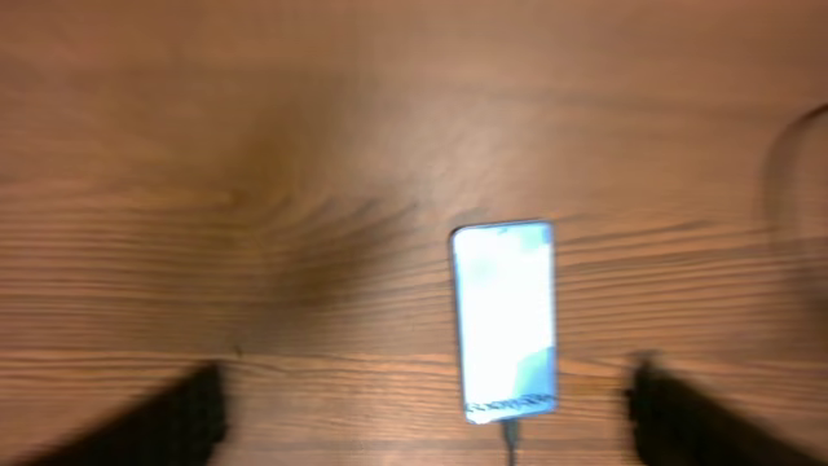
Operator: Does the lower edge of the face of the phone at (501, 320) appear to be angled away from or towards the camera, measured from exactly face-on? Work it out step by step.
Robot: Normal (right, down, forward): (0.08, 0.14, -0.99)
Result: Away.
